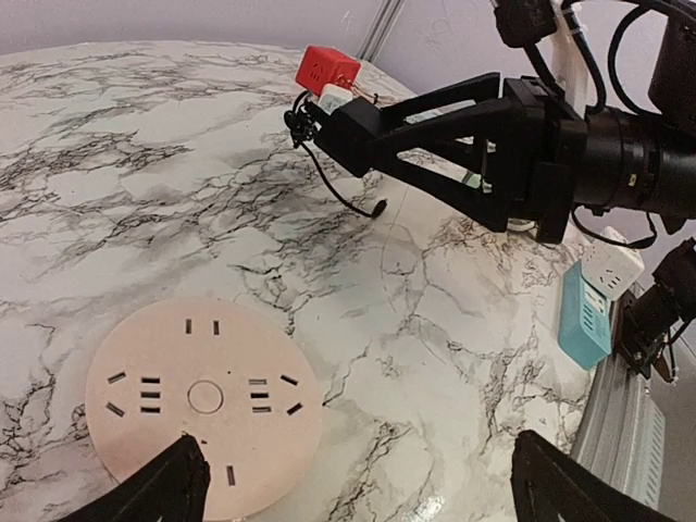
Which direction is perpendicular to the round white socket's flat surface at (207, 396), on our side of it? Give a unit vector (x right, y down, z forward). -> x=0.38, y=-0.66, z=-0.64
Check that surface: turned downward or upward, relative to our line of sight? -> up
